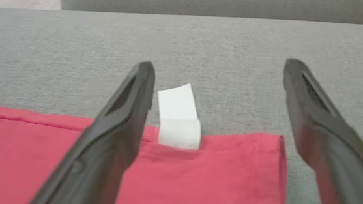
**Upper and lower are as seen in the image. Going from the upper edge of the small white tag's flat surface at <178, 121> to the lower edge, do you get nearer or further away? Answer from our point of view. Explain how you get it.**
Normal (right, down, forward): [-0.05, -0.75, -0.66]
Result: Nearer

